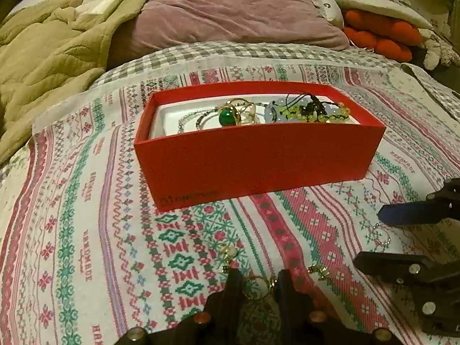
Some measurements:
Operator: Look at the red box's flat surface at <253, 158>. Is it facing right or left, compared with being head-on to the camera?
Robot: Right
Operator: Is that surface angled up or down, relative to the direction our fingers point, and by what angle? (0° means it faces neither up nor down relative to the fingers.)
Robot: 37° down
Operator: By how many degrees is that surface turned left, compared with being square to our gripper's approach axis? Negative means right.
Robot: -20
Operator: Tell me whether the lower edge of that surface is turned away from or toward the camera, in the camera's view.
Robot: Away
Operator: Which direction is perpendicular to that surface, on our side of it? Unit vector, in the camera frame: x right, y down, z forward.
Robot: (0.20, 0.61, -0.77)
